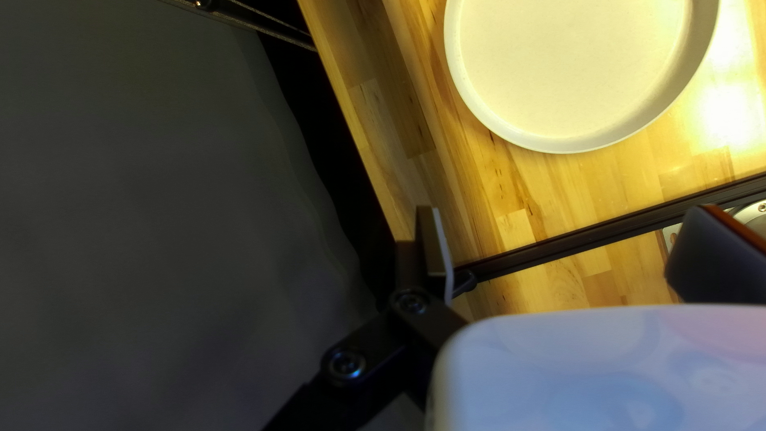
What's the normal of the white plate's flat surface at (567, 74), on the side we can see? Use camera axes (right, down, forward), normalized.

x=-0.14, y=0.24, z=-0.96

